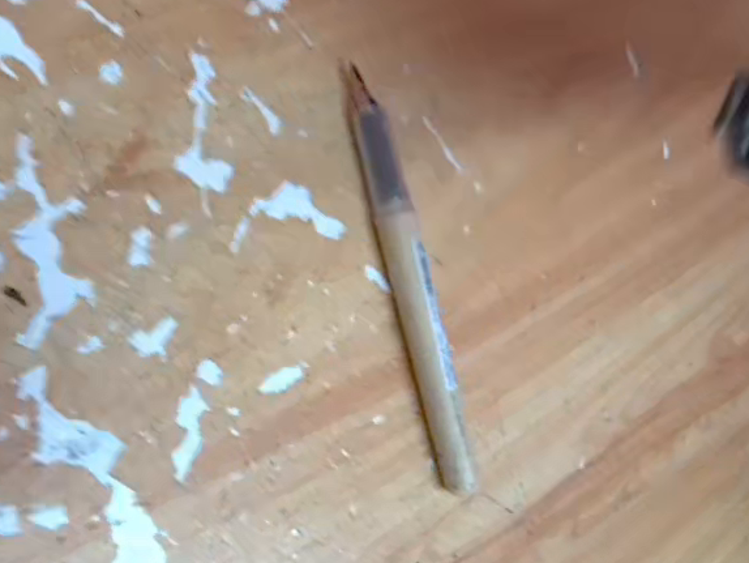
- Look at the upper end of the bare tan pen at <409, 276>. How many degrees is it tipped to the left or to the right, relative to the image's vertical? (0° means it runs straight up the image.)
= 14° left
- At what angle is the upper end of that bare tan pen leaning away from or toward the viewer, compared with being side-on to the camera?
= 1° toward
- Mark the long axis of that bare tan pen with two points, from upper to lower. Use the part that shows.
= <354, 60> and <465, 494>
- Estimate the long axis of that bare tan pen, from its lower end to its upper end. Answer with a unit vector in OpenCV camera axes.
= x=-0.26, y=-0.96, z=0.00
